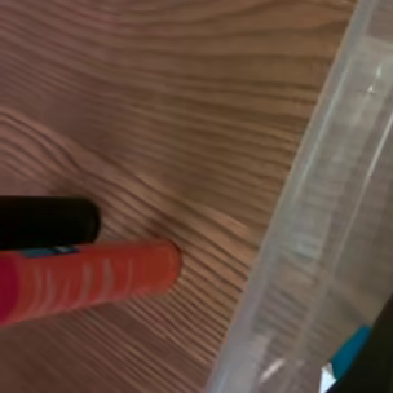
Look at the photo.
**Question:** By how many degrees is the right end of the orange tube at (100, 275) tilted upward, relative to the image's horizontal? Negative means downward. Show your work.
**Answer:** Ends: right (180, 264); left (0, 289)
Result: 8

